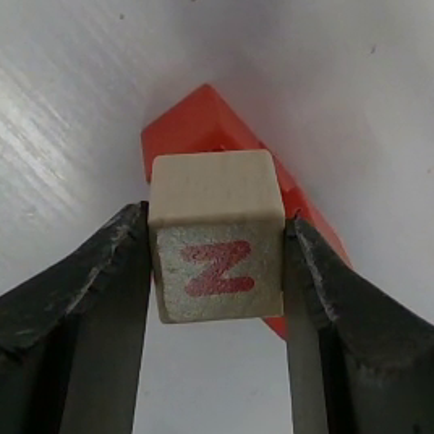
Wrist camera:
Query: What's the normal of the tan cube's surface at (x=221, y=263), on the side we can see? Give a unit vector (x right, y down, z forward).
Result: [0.08, 0.56, -0.83]
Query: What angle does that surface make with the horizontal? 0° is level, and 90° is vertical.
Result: 7°
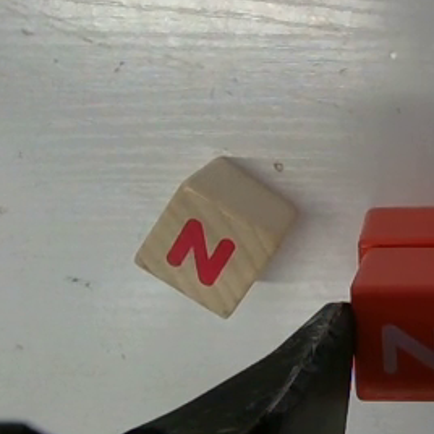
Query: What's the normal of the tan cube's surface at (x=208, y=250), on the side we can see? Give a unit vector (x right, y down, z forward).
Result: [-0.27, 0.27, -0.92]
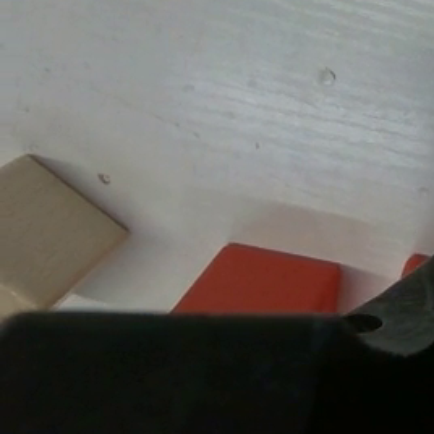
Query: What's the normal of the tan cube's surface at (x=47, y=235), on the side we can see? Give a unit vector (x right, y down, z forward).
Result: [0.50, -0.51, -0.70]
